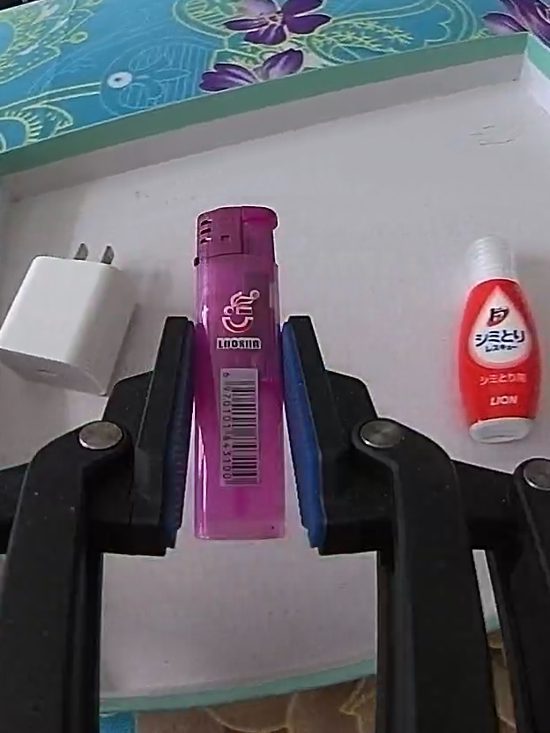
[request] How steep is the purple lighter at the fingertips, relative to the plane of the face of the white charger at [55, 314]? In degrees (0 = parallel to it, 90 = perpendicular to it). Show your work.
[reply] Ends: lower [239, 541]; upper [239, 204]
Axis, upper to lower (right, down, forward): [0.03, 0.97, -0.24]
Other normal: [-0.09, -0.41, -0.91]
Result: 10°
